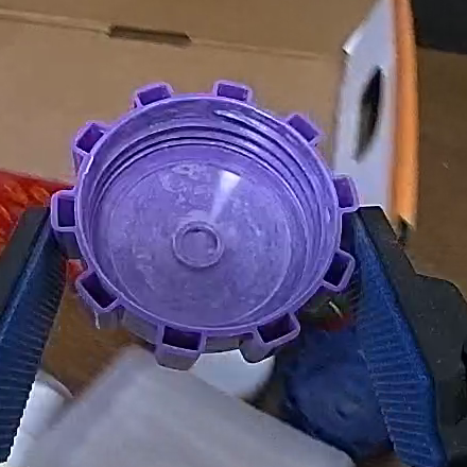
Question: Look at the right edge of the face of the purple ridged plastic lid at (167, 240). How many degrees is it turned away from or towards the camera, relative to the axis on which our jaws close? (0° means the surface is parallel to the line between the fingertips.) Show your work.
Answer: Normal (right, down, forward): [0.03, -0.29, -0.96]
Line between the fingertips: [1.00, 0.00, 0.05]
Result: 1° towards.

